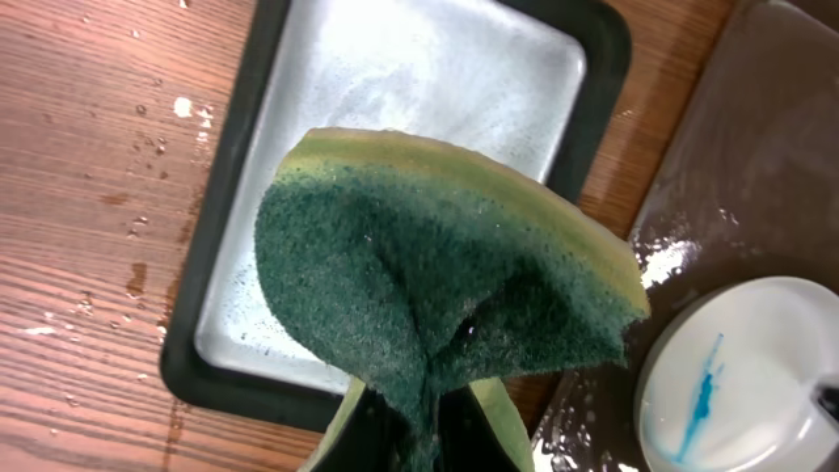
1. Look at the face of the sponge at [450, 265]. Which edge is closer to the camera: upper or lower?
the upper edge
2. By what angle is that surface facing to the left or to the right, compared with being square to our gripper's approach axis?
3 deg to the left
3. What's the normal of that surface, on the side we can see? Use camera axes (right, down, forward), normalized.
x=-0.05, y=0.22, z=-0.97
